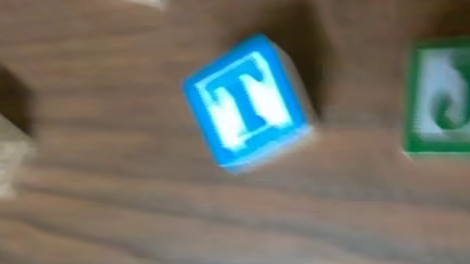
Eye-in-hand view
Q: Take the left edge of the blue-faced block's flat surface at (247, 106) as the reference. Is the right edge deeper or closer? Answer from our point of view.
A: Closer
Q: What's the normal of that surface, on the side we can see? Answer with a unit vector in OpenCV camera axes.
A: x=-0.30, y=-0.03, z=-0.95
